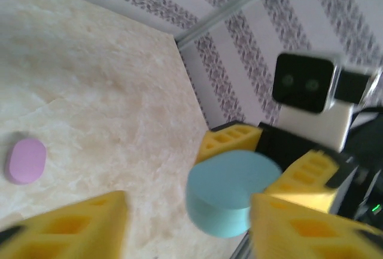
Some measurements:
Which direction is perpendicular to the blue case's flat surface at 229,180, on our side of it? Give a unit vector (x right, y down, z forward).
[0.10, -0.88, -0.47]
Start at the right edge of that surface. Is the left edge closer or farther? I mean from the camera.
Closer.
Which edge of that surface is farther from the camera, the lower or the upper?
Upper.
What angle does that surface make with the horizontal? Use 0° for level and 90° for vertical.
51 deg.
